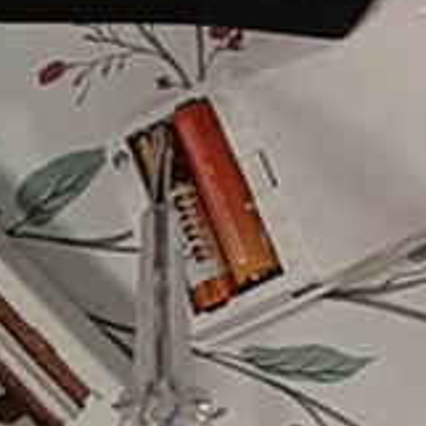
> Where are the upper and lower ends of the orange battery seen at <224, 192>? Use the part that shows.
<187, 104> and <261, 281>
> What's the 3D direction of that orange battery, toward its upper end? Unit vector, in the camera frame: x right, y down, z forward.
(-0.36, -0.88, 0.31)
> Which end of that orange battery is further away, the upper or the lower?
upper
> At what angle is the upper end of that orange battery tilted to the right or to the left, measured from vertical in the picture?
23° left
